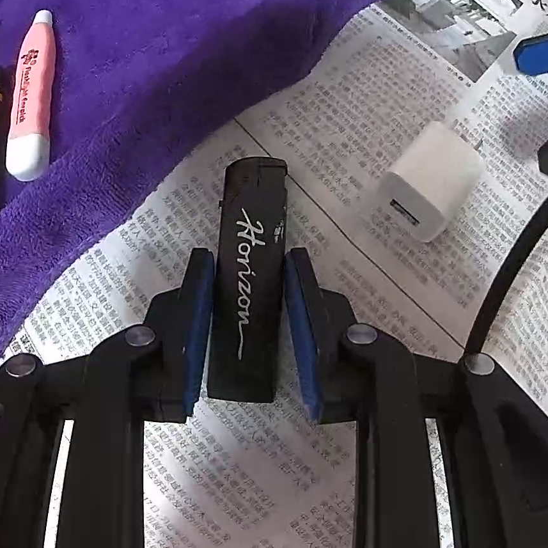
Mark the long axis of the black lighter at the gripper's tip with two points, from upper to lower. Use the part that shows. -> (257, 156) and (237, 401)
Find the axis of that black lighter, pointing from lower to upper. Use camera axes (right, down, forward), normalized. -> [0.06, -0.98, 0.18]
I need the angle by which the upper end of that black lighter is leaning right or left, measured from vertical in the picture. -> right by 5 deg
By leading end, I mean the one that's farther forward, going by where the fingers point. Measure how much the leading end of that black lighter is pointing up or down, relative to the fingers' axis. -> up by 48 deg
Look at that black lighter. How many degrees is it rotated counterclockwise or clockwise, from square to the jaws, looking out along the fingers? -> clockwise by 6 deg
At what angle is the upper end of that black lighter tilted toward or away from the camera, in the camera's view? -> away by 11 deg
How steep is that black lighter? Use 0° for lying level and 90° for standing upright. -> 1 deg
